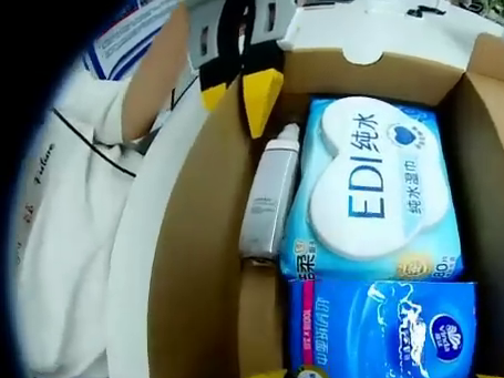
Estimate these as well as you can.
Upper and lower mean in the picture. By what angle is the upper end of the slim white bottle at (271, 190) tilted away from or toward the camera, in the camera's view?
away by 33 deg
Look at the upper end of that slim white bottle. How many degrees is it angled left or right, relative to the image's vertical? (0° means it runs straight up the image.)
right by 15 deg
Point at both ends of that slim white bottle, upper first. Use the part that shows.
(293, 123) and (256, 260)
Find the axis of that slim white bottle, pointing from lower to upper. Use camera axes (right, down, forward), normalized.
[0.23, -0.84, 0.49]
